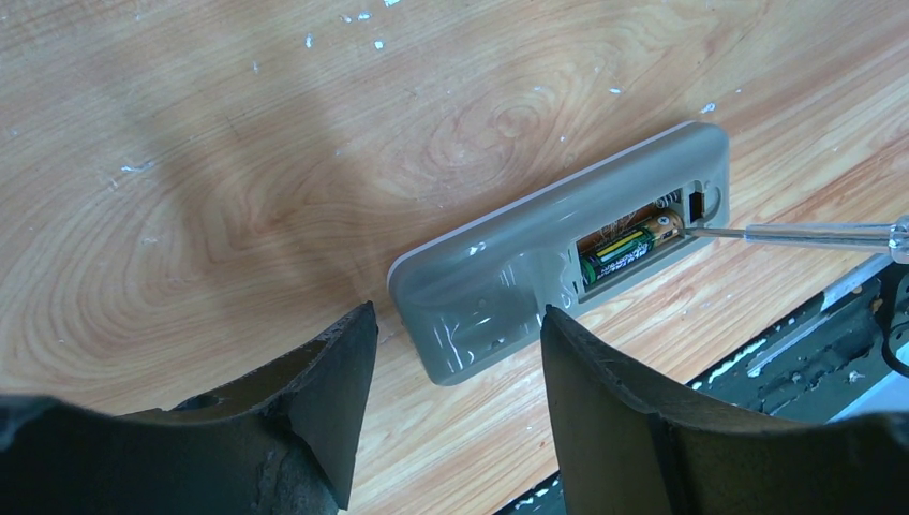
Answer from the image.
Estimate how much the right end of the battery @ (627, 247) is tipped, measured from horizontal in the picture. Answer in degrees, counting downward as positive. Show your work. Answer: Ends: right (679, 217); left (578, 275)
Result: -30
